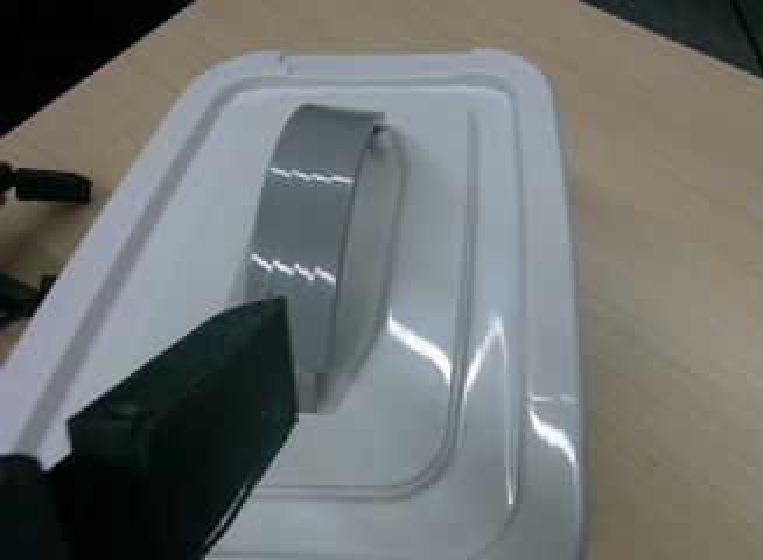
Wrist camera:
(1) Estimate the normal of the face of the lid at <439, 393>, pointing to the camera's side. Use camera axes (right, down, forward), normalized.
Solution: [-0.23, -0.55, -0.81]
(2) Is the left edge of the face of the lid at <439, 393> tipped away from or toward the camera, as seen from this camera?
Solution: away
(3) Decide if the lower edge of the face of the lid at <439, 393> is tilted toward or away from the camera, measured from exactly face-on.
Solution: toward
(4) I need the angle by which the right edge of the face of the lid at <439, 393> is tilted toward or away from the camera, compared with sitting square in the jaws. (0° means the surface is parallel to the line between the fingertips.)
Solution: toward by 4 degrees
